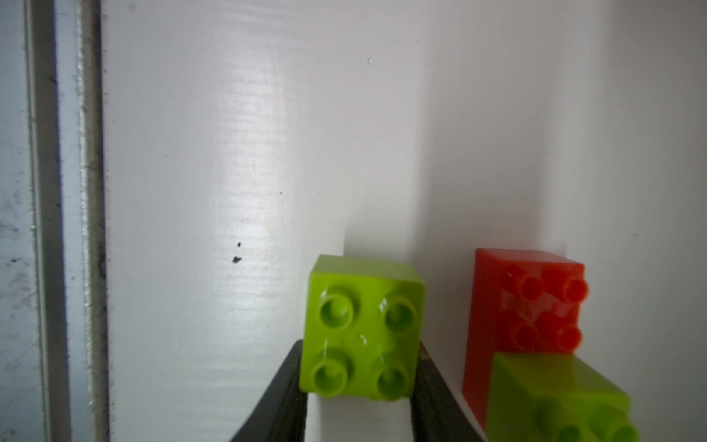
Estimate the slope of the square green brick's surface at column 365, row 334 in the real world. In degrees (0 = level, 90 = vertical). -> 5°
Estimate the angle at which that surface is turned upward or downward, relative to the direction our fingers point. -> Up by 25°
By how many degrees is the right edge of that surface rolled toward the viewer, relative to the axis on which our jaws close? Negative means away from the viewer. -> -3
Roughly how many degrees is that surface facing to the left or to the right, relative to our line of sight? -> Right by 4°
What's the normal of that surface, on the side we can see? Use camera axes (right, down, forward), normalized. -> (0.02, 0.05, -1.00)
